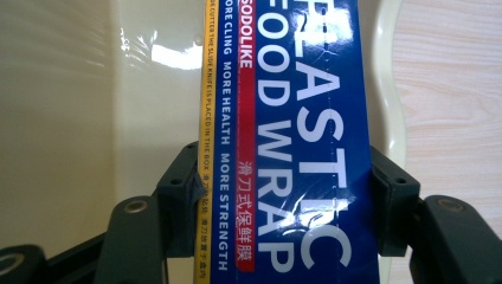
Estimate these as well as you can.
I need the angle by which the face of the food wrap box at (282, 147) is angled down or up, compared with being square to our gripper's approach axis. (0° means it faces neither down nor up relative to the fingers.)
28° up
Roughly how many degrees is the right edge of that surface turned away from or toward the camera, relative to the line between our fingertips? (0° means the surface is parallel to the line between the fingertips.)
2° away
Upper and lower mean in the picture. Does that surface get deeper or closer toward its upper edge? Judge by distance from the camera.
deeper
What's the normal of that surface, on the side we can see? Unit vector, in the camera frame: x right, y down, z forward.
(0.04, -0.18, -0.98)
